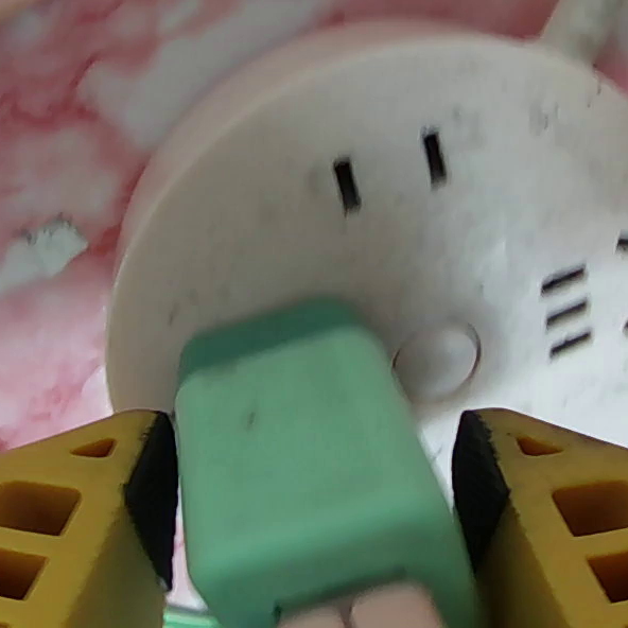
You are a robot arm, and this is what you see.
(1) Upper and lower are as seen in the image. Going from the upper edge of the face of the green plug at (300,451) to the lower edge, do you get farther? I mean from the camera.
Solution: nope
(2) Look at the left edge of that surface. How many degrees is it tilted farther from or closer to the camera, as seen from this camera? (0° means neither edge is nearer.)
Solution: farther by 9 degrees
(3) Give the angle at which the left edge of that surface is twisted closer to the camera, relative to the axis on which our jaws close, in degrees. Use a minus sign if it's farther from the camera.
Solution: -6
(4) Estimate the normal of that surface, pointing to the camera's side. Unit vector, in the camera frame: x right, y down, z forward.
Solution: x=-0.09, y=-0.86, z=-0.51
